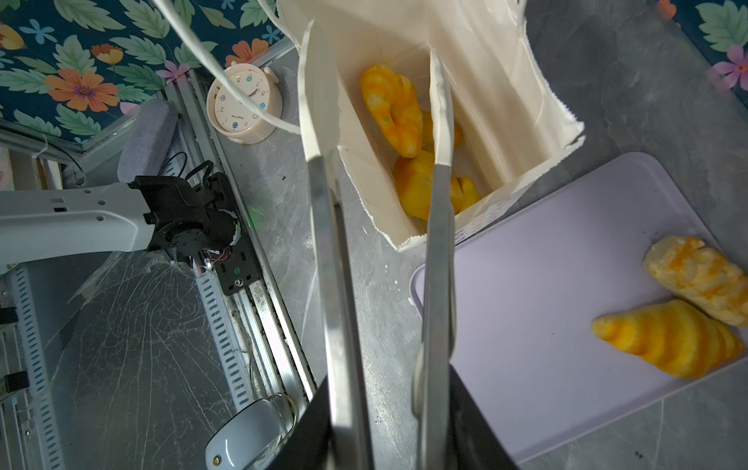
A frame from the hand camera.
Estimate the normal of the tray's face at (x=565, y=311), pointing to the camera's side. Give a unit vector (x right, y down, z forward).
(-0.22, -0.10, -0.97)
